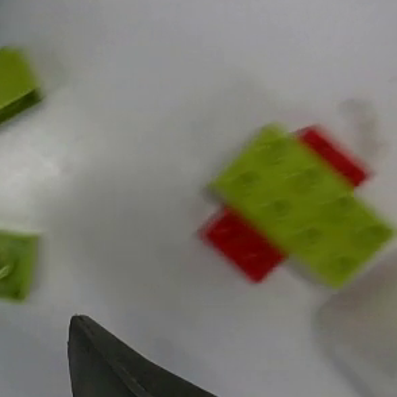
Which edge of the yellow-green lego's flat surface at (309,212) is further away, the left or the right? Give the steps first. Normal (right, down, forward): (0.22, -0.02, -0.97)
Result: right
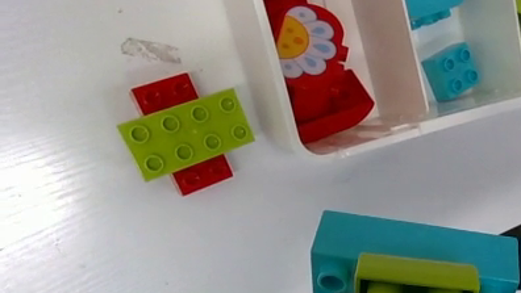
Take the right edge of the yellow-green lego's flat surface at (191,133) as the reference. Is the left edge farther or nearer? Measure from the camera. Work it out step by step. Normal (right, down, forward): (0.26, -0.02, -0.96)
Result: nearer
